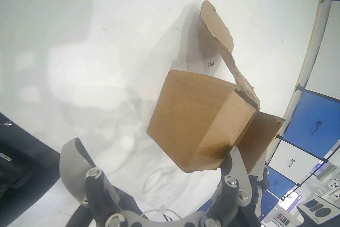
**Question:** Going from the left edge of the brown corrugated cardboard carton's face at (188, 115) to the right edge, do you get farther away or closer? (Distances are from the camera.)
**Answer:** Closer

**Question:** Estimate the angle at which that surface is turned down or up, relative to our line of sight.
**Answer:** 13° up

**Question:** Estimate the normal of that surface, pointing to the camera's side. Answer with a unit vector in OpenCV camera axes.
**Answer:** [-0.70, -0.18, -0.69]

